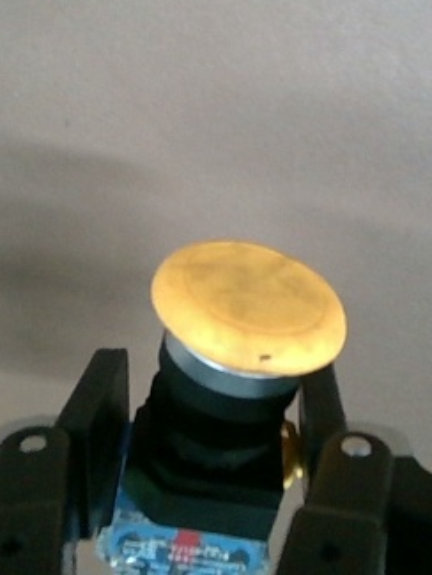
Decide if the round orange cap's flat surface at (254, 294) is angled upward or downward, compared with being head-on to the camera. up
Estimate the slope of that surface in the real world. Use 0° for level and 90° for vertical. 76°
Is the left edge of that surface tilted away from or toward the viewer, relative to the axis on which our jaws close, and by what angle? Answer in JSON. {"direction": "toward", "degrees": 13}
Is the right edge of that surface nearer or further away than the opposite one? further away
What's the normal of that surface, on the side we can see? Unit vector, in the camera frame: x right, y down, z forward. x=0.17, y=-0.78, z=-0.60
